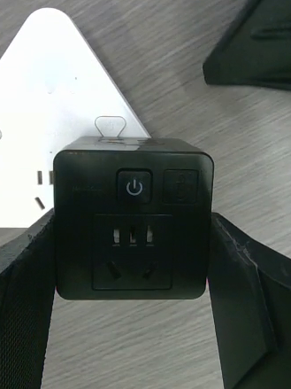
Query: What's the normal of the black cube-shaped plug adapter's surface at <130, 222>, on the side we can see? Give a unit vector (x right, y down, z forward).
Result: [0.01, 0.24, -0.97]
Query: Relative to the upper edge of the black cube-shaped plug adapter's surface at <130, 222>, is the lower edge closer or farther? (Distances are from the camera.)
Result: farther
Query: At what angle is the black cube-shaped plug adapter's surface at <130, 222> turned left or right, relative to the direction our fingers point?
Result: 0°
